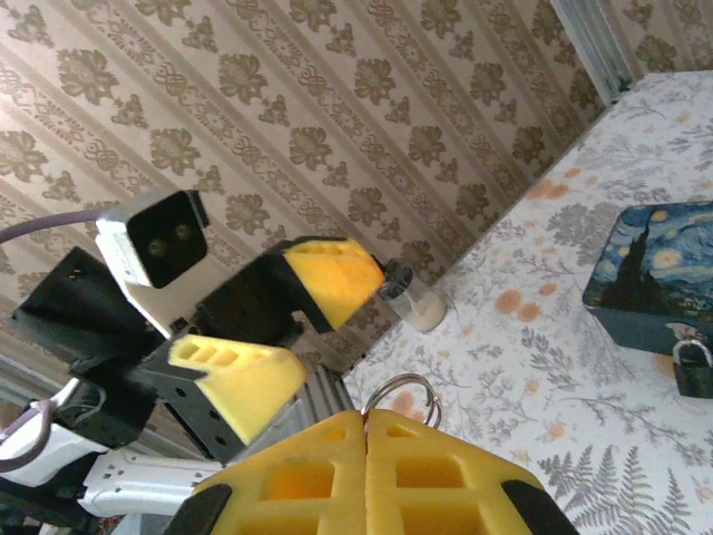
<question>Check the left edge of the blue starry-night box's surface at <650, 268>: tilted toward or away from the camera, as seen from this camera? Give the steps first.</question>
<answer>Normal (right, down, forward): (-0.67, -0.60, -0.44)
Result: away from the camera</answer>
